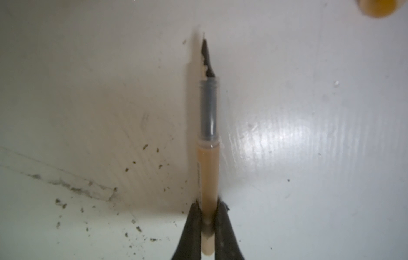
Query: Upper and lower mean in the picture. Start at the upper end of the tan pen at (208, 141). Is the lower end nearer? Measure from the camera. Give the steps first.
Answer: Ends: lower (208, 255); upper (208, 38)
Axis, upper to lower (right, down, forward): (0.01, 0.96, 0.29)
Result: no
